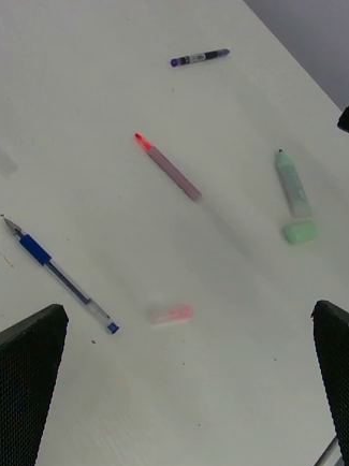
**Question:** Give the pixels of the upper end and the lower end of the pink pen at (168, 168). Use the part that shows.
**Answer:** (135, 134) and (200, 200)

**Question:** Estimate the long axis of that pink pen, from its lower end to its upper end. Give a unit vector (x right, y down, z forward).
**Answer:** (-0.69, -0.71, 0.14)

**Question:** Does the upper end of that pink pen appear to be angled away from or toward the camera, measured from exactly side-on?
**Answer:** Away.

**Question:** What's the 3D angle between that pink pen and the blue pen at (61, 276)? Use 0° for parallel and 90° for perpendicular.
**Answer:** 5°.

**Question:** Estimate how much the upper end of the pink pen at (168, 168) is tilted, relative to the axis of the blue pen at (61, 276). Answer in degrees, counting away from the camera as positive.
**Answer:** 5

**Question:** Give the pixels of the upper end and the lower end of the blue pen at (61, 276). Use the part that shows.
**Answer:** (4, 218) and (116, 331)

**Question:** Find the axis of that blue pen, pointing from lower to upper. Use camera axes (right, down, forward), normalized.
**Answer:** (-0.70, -0.71, 0.05)

